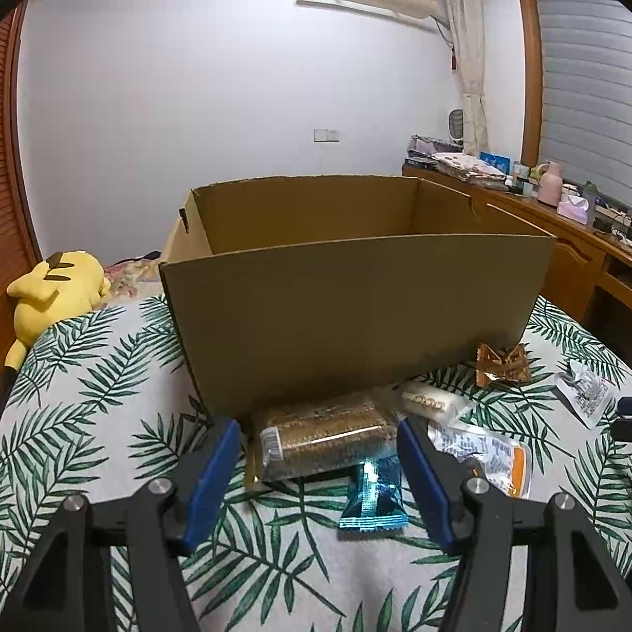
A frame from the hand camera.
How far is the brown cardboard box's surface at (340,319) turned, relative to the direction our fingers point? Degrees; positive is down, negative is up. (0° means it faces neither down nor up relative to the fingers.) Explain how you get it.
Normal (right, down, forward): x=0.31, y=0.56, z=-0.77
Fingers: x=0.00, y=-0.19, z=0.98
Result: 25
